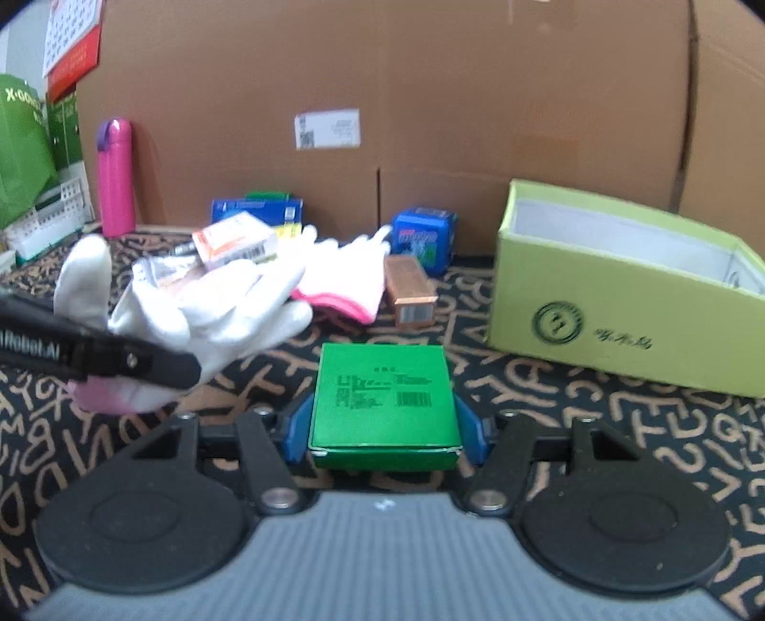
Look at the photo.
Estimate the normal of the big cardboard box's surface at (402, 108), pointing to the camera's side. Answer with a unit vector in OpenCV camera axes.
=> x=-0.29, y=0.52, z=-0.81
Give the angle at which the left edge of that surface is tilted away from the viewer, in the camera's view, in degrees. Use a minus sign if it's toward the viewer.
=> 14
